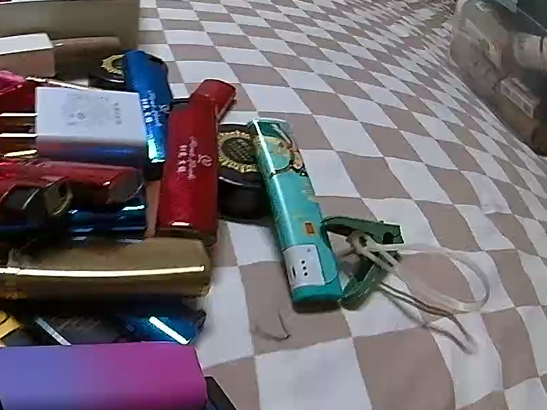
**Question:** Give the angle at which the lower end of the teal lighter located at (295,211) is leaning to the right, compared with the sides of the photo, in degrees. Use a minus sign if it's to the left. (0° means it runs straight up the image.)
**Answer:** 17

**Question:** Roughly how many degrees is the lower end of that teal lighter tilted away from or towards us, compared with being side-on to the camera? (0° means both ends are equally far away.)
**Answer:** Towards us by 28 degrees.

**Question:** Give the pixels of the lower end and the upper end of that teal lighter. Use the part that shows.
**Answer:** (319,307) and (262,117)

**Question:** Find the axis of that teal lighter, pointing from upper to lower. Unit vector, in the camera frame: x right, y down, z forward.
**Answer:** (0.24, 0.85, -0.47)

